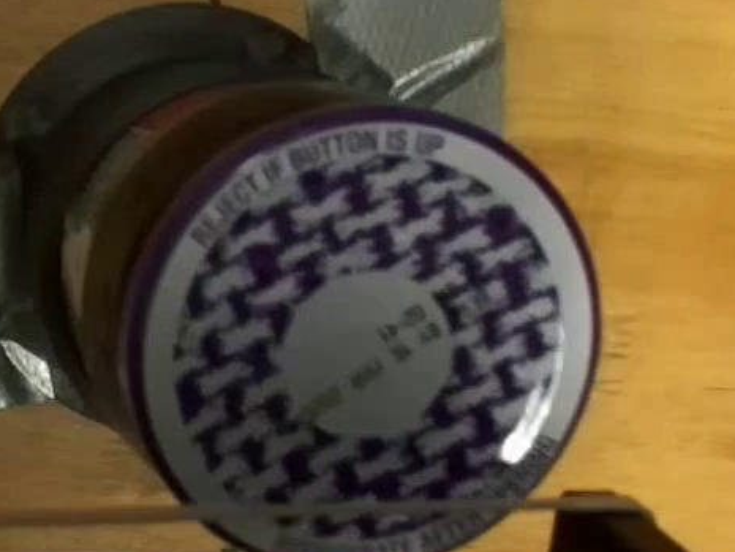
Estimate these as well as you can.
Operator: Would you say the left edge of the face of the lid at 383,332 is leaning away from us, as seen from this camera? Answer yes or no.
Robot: no
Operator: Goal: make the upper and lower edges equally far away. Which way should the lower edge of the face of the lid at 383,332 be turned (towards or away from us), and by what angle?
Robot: turn it 7 deg towards us
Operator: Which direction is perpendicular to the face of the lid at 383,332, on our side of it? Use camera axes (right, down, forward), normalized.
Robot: (0.30, 0.08, -0.95)
